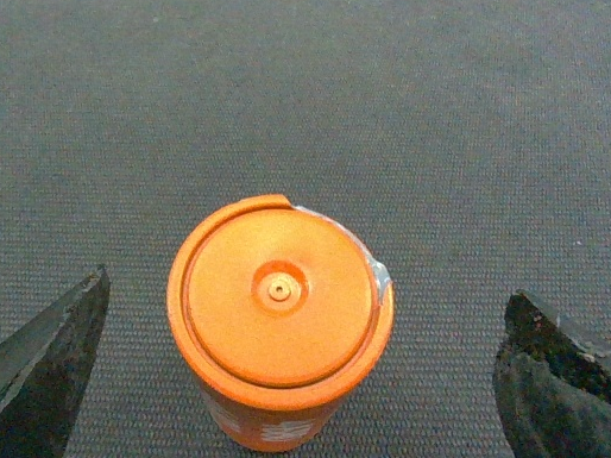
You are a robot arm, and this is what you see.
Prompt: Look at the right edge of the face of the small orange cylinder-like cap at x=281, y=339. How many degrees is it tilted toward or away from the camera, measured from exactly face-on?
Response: away by 4°

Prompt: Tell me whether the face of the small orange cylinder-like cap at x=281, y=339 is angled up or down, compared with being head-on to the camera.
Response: up

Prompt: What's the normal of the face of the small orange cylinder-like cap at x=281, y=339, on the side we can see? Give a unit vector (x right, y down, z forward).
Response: x=0.11, y=-0.48, z=-0.87

